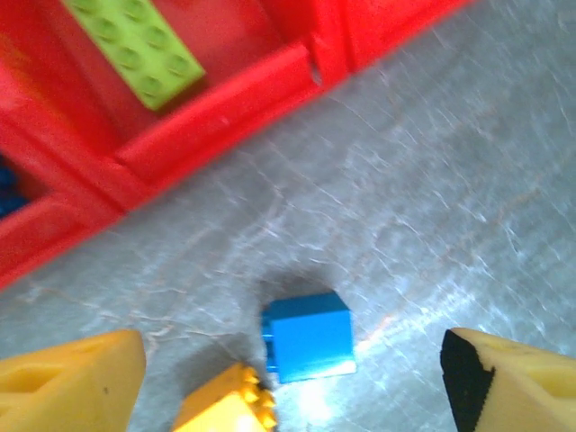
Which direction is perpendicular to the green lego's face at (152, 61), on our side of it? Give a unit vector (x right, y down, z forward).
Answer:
x=0.11, y=0.03, z=-0.99
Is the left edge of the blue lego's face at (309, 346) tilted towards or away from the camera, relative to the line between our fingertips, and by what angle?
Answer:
Towards by 5 deg
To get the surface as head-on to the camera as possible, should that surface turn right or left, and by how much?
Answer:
Turn it left by 8 deg
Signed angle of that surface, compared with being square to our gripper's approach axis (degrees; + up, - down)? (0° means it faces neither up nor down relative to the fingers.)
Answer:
22
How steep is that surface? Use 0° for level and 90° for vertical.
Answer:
1 deg
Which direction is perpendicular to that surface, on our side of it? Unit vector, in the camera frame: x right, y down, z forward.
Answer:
x=0.07, y=0.06, z=-1.00
